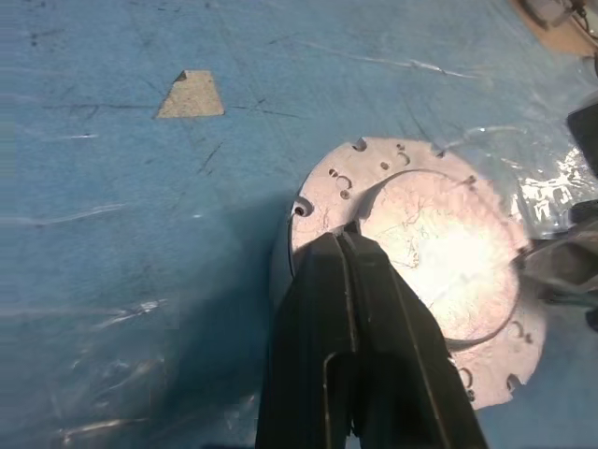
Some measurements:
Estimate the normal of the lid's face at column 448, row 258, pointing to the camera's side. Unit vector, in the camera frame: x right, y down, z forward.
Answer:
(0.32, -0.35, -0.88)
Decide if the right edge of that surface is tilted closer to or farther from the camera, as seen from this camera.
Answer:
farther
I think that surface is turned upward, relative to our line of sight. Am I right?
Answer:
yes
